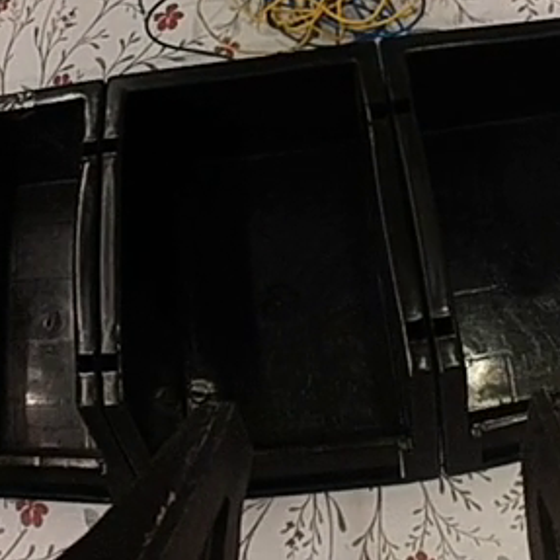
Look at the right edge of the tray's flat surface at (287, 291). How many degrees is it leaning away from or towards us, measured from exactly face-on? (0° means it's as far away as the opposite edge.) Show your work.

Normal (right, down, forward): [-0.15, -0.24, -0.96]
Result: 8 degrees towards

